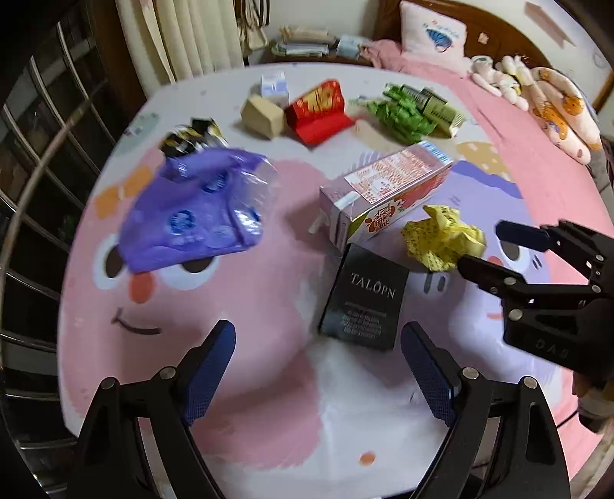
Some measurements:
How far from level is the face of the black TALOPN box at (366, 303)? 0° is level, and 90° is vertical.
9 deg.

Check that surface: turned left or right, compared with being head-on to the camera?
Right.

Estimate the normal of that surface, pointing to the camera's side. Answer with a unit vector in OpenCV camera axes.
x=0.12, y=-0.29, z=-0.95

